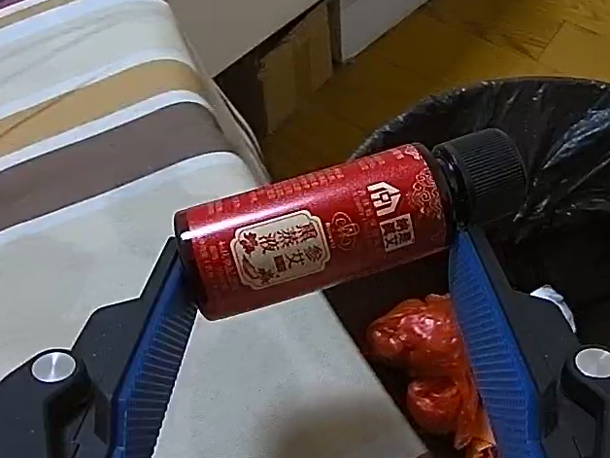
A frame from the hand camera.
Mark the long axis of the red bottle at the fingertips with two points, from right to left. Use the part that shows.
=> (522, 163) and (186, 270)
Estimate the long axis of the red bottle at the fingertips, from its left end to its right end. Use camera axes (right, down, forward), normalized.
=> [0.95, -0.29, 0.06]
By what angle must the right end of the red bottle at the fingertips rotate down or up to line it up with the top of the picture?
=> Turn it 18° down.
